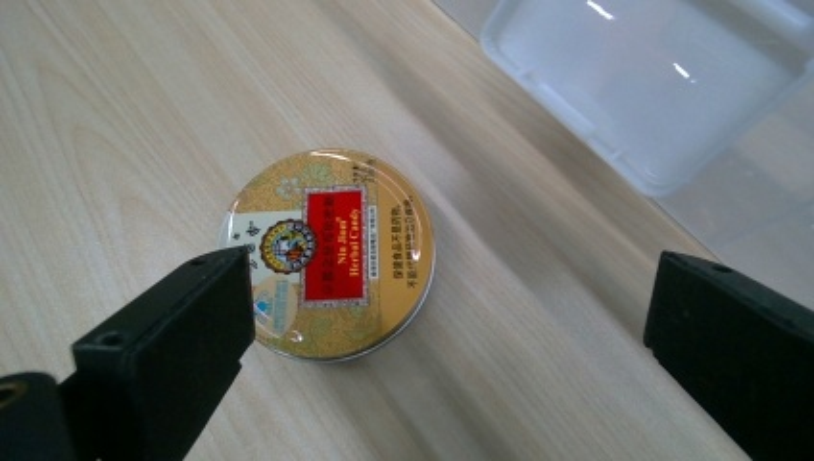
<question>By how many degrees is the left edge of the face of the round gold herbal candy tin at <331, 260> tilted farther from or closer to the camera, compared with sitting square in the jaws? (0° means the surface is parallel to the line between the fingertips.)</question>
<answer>Farther by 1°.</answer>
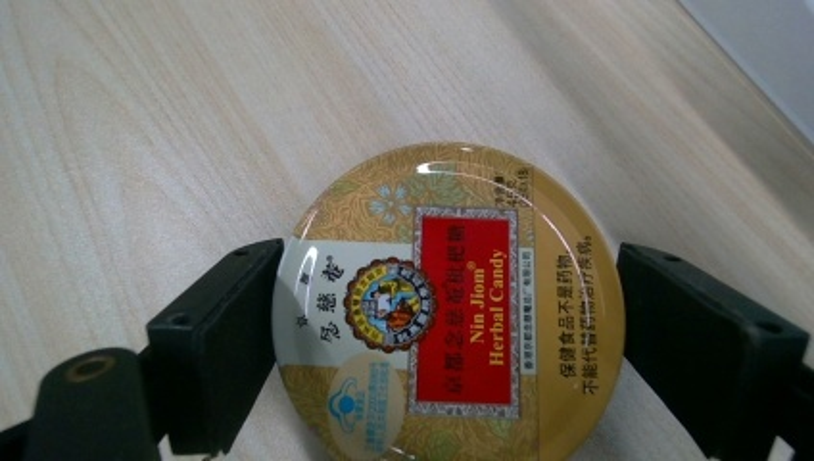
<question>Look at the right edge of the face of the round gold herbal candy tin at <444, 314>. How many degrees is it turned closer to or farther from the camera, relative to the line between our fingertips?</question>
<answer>0°.</answer>
